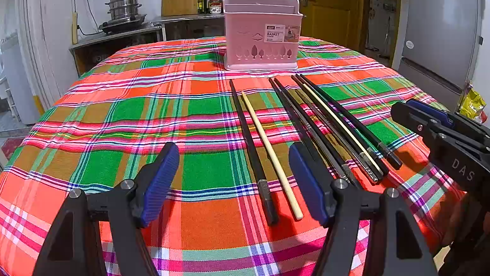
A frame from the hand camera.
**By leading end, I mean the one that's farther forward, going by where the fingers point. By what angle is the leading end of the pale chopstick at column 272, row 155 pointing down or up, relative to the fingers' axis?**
Up by 13°.

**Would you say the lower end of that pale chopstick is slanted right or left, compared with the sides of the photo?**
Right.

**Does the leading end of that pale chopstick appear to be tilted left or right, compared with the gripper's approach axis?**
Left.

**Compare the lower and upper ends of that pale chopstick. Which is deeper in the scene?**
Upper.

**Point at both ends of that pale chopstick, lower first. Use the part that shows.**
column 301, row 219 and column 242, row 91

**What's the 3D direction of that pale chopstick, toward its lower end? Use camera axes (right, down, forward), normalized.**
(0.23, 0.64, -0.73)

